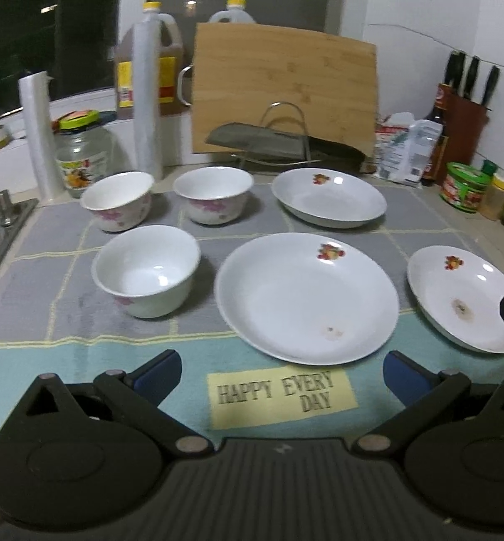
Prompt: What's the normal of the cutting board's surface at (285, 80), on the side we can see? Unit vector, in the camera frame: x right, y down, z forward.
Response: x=0.19, y=0.36, z=-0.91

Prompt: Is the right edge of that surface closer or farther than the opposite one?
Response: farther

